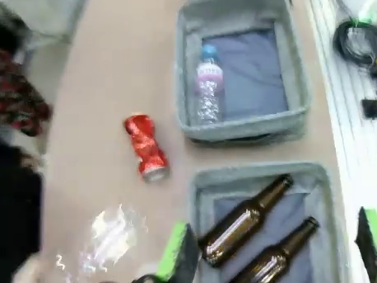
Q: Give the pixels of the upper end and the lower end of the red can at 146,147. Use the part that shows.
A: 136,114 and 157,179
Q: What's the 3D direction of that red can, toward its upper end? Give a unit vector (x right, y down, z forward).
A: x=-0.34, y=-0.81, z=0.48
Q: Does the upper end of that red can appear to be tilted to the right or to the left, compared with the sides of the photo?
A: left
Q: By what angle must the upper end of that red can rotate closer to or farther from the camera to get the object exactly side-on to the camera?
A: turn it closer to the camera by 31°
